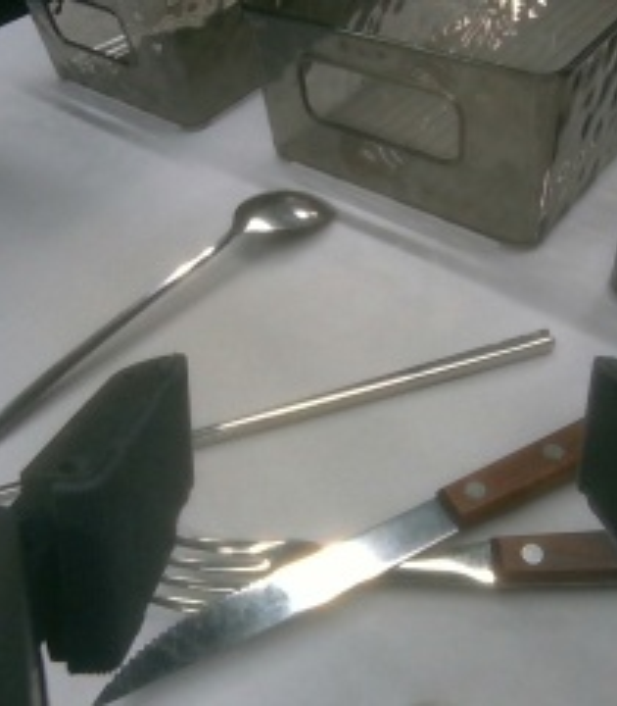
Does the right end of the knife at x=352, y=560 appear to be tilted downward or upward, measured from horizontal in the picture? Up.
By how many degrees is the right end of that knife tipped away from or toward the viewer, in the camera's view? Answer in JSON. {"direction": "away", "degrees": 5}
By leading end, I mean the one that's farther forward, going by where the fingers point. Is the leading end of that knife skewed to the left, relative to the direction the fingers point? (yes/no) No.
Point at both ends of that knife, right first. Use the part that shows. x=591, y=438 and x=92, y=691
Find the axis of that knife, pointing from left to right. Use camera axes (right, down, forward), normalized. x=0.91, y=-0.40, z=0.14
